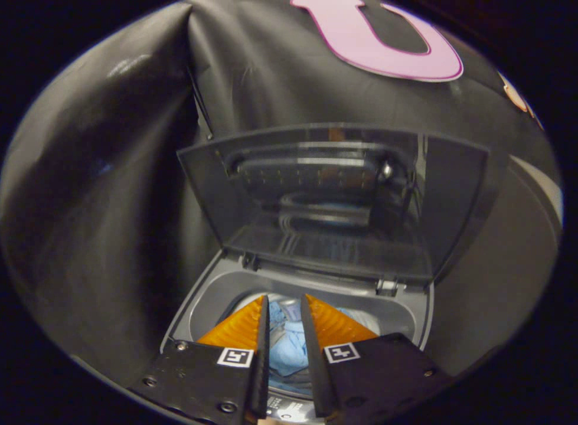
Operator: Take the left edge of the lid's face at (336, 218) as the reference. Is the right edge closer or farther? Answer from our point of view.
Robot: closer
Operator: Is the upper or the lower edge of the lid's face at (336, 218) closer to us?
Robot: the upper edge
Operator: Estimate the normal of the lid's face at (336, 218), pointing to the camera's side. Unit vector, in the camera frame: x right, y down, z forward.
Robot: (-0.33, 0.57, -0.75)
